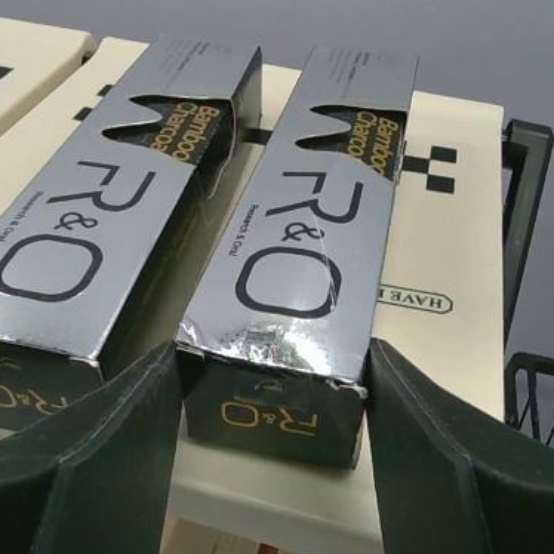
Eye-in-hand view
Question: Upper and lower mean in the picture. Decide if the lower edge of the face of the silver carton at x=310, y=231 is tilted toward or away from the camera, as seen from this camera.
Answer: toward

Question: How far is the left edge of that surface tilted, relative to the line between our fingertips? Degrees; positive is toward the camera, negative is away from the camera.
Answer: 2

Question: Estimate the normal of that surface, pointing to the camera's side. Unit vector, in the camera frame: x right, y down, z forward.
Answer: x=0.04, y=-0.72, z=-0.69

